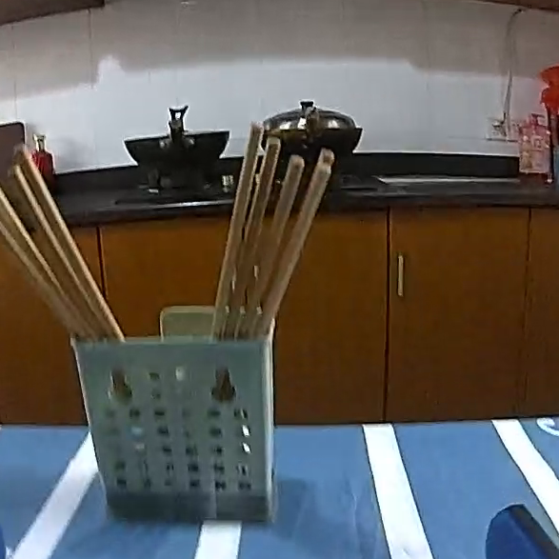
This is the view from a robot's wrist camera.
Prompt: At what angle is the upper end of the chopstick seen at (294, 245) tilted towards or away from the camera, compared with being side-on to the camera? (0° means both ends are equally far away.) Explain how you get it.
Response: Ends: upper (331, 150); lower (257, 339)
Axis, lower to upper (right, down, forward): x=0.30, y=-0.78, z=-0.55
Result: towards by 31 degrees

